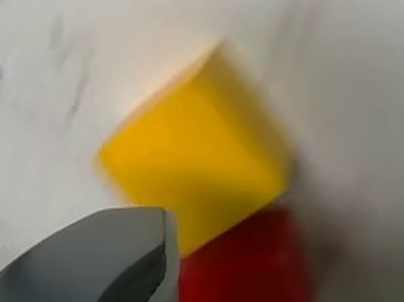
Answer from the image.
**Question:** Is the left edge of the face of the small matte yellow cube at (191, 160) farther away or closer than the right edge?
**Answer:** Farther away.

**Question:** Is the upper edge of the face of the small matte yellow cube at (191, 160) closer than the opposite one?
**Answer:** Yes.

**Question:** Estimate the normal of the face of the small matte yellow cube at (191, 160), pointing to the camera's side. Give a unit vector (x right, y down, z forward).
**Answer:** [-0.16, 0.29, -0.94]

